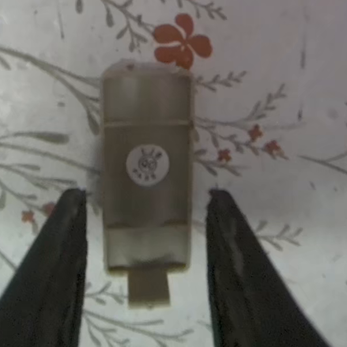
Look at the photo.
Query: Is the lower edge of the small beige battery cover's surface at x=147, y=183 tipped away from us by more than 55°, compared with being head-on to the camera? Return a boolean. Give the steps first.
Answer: Normal (right, down, forward): x=0.17, y=0.49, z=-0.85
Result: false
